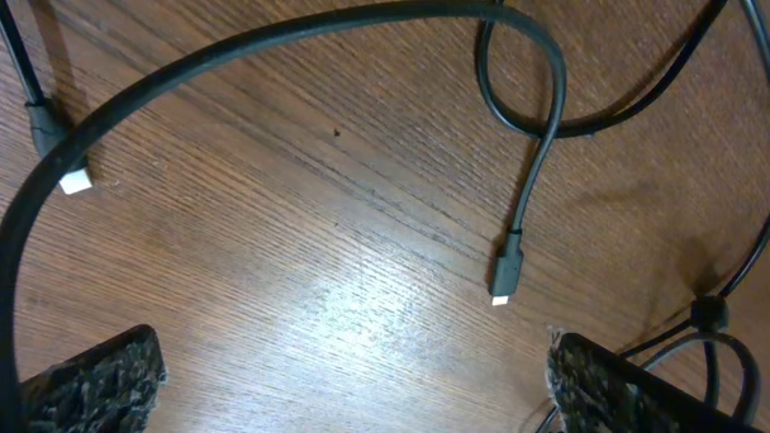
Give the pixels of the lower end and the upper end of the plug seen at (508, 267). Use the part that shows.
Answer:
(498, 307) and (517, 228)
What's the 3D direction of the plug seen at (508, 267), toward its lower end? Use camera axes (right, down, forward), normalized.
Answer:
(-0.04, 0.85, 0.53)
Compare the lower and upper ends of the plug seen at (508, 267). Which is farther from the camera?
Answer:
Lower
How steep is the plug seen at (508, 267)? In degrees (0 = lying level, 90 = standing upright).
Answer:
0 deg
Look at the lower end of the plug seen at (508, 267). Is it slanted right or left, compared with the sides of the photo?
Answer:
Left
